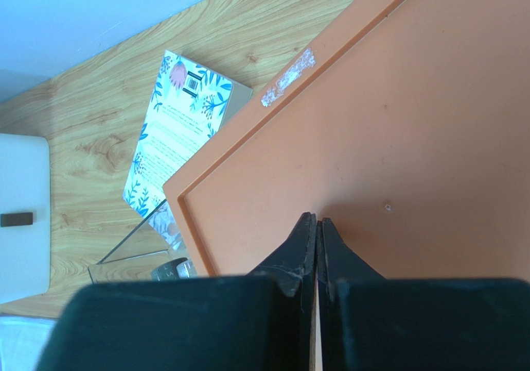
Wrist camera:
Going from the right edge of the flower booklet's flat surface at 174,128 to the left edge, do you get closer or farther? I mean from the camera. farther
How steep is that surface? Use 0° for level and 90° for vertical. 3°
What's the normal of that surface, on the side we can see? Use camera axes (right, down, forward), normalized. x=-0.65, y=0.00, z=-0.76
